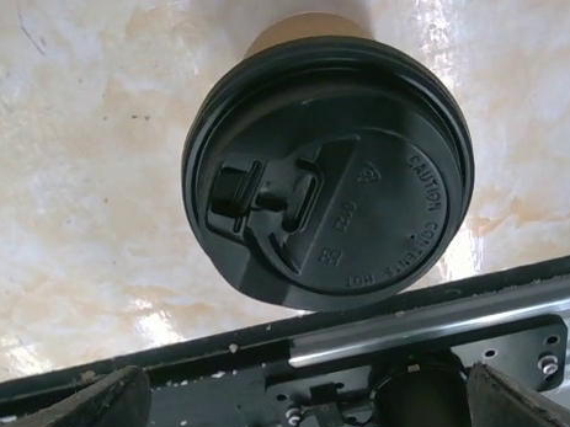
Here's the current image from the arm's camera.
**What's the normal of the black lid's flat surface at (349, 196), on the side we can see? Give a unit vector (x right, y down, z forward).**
(0.02, 0.56, -0.83)

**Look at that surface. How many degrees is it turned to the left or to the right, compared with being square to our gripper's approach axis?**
4° right

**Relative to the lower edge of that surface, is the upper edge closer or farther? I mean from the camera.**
closer

